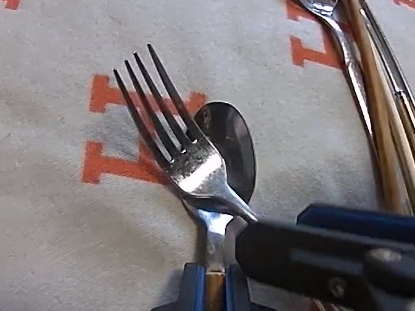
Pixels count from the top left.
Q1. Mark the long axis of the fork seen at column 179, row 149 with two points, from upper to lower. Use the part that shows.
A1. column 111, row 71 and column 247, row 227

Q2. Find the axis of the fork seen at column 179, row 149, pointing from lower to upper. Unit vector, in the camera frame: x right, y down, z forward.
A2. x=-0.65, y=-0.73, z=0.19

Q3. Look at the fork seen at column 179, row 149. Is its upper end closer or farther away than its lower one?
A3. Farther away.

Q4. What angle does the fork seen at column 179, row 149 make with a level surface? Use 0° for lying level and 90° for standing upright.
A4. 6 degrees.

